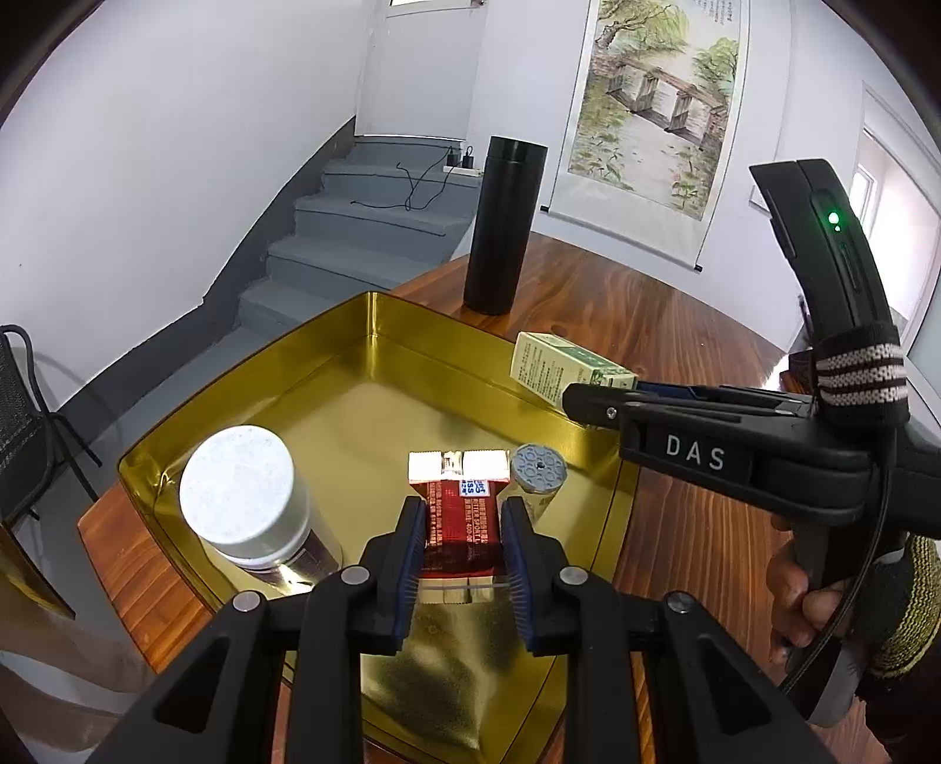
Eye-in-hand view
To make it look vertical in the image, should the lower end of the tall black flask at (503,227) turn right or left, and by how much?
turn it 11 deg right
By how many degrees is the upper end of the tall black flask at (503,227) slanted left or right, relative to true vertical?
0 deg
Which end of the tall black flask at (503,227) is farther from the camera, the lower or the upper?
lower
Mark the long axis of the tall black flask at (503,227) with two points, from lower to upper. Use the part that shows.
(485,315) and (520,140)
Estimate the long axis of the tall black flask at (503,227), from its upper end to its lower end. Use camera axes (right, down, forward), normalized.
(-0.16, 0.78, 0.60)
